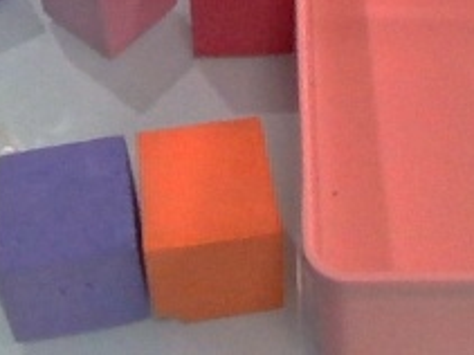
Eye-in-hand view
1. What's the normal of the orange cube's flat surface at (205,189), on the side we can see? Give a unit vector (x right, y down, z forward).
[-0.02, -0.53, -0.85]
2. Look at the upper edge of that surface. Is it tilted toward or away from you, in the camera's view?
Away.
